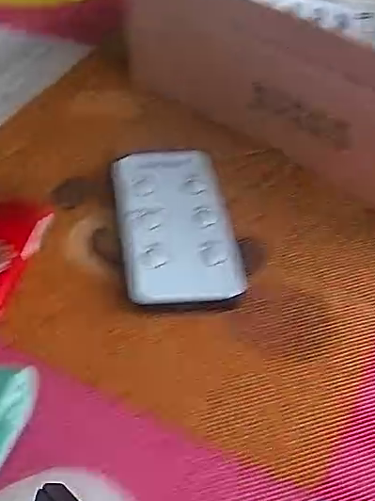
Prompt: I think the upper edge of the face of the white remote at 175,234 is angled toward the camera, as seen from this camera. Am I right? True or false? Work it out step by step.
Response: Normal (right, down, forward): [0.06, -0.73, -0.68]
Result: False

